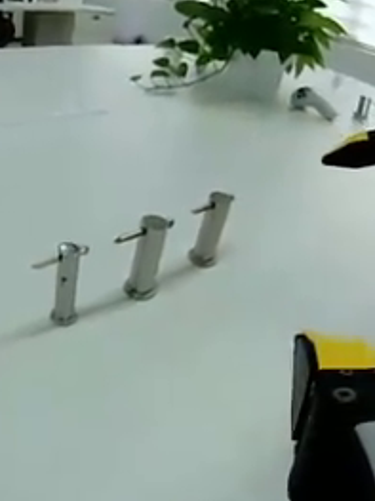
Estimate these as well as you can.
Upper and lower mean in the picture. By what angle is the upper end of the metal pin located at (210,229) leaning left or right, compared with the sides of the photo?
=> 17° right.
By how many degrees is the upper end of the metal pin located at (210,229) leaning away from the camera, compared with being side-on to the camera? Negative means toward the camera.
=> -32
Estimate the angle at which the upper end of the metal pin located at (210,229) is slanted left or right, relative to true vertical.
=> 0°.
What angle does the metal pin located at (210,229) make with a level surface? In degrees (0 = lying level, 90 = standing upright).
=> 90°.
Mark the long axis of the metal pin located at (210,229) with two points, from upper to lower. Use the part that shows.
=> (221,192) and (199,266)
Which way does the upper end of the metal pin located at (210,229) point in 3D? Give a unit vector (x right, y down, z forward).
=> (0.23, -0.79, -0.57)
